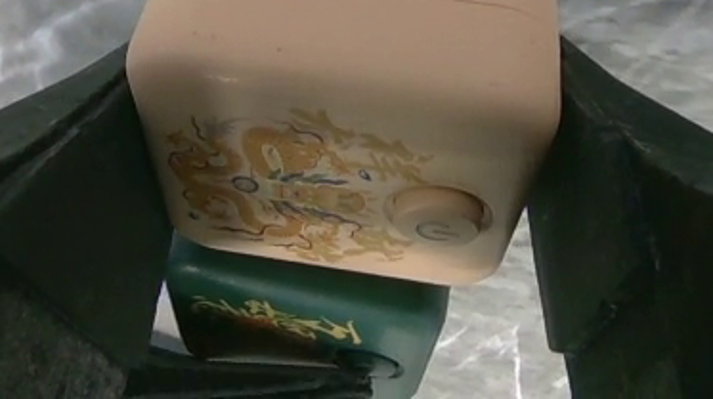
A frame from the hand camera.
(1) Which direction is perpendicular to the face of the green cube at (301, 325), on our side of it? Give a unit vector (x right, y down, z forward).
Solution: [-0.16, 0.81, -0.56]
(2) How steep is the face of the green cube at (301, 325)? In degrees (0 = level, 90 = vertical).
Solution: 11 deg.
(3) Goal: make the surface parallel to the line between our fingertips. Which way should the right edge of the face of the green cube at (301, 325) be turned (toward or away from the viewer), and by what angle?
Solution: Turn it 8 deg away from the viewer.
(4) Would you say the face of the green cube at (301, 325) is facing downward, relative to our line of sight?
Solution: Yes.
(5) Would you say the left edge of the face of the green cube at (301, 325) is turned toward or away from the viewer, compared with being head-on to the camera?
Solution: Away from the viewer.
